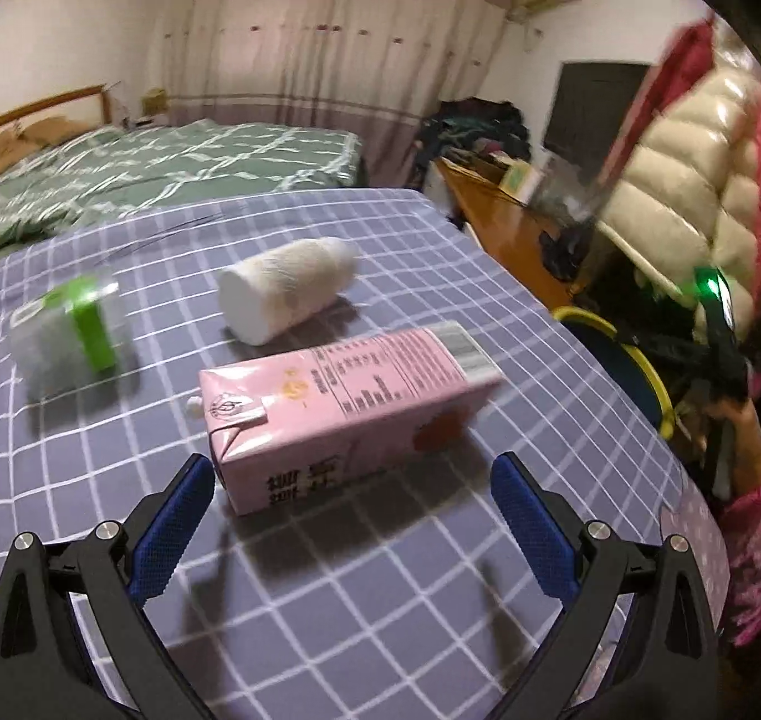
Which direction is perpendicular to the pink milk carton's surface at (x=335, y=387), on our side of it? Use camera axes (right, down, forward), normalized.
(0.25, -0.66, -0.71)
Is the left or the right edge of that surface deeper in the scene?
right
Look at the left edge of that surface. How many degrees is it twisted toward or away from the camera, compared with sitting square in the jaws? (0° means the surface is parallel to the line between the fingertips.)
9 degrees toward
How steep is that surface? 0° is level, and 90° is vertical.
2 degrees
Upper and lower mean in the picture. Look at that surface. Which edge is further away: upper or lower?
upper
